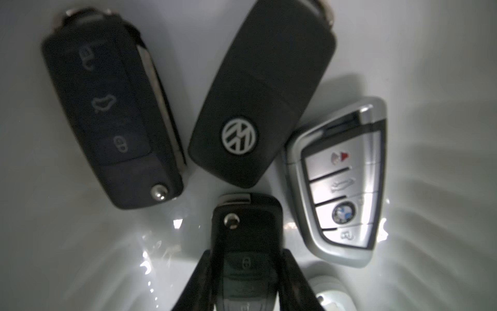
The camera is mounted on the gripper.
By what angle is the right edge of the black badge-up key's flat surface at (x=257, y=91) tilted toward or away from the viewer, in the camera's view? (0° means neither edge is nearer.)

Away by 5°

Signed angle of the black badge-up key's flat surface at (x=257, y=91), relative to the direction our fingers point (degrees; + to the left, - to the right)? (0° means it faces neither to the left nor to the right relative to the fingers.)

-1

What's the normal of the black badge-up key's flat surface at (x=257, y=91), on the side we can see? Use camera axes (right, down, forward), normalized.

[0.04, 0.25, -0.97]

